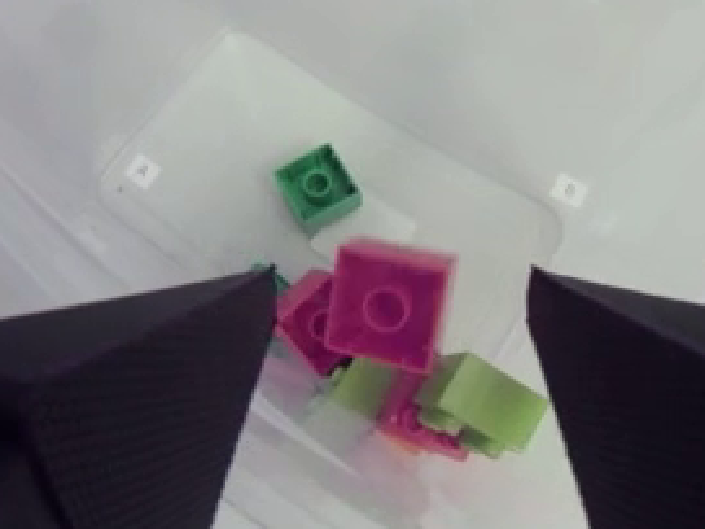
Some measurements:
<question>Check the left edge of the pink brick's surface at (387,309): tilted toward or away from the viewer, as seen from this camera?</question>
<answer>away</answer>
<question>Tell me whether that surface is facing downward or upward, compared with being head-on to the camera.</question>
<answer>down</answer>
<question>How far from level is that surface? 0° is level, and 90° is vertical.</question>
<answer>30 deg</answer>
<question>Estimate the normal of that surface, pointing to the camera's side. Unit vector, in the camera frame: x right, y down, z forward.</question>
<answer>(-0.21, 0.25, -0.95)</answer>
